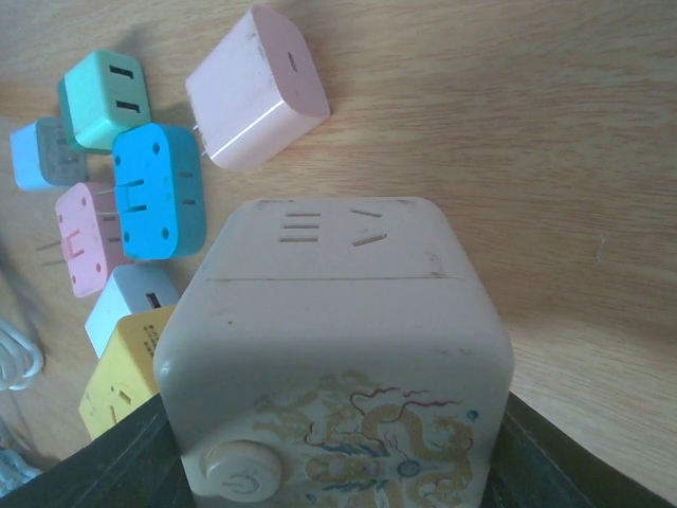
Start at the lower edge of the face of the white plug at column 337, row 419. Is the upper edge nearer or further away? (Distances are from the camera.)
nearer
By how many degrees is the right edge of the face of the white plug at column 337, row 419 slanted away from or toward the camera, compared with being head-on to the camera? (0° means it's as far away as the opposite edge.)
0 deg
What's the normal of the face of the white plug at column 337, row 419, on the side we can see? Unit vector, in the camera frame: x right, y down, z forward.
x=0.00, y=0.43, z=-0.90
